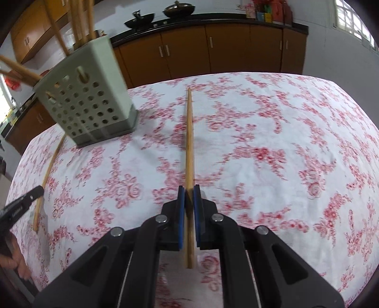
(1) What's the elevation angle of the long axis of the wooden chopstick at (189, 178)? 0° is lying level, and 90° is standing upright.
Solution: 0°.
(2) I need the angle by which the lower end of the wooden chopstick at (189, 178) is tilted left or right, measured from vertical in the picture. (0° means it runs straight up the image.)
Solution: 0°.
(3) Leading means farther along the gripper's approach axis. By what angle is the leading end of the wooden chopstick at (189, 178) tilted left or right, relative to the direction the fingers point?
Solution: 0°.
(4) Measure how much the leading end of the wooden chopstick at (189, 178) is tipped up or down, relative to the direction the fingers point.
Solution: Up by 36°.
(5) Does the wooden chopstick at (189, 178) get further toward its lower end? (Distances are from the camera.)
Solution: No.
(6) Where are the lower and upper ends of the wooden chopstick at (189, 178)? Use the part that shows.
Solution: (189, 268) and (189, 87)
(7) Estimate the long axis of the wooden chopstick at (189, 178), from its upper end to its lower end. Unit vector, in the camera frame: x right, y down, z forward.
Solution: [0.00, 0.78, -0.63]
